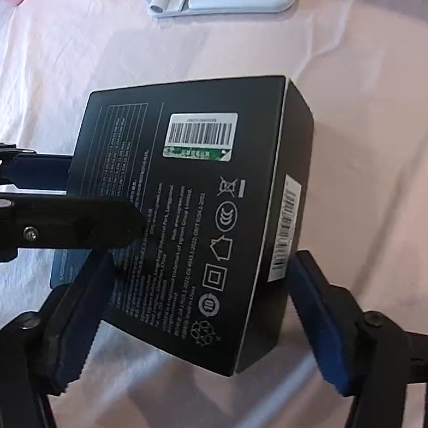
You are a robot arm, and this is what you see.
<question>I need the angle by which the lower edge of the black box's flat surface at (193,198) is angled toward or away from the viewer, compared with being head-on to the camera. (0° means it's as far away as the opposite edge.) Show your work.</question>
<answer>Normal (right, down, forward): [-0.51, -0.07, -0.86]
Result: toward the viewer by 8 degrees</answer>
